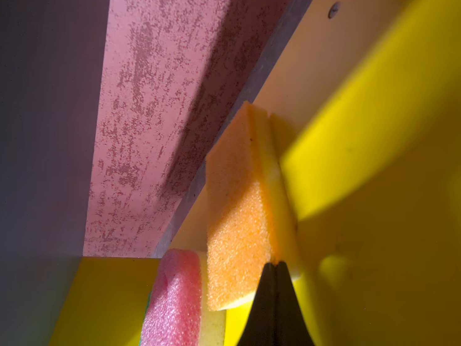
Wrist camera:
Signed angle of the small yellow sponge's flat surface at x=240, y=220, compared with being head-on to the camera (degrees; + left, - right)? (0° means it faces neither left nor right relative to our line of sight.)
57
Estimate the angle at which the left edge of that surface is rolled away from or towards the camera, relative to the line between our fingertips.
Away from the camera by 49°.
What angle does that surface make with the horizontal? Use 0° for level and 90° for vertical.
7°.
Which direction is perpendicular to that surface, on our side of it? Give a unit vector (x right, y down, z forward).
[-0.86, -0.19, -0.47]
